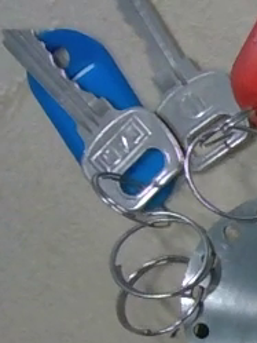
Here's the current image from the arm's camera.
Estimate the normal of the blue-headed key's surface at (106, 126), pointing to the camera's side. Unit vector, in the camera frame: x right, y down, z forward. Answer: [-0.63, -0.06, -0.77]
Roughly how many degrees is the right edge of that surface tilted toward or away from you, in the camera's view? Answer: 40 degrees toward me
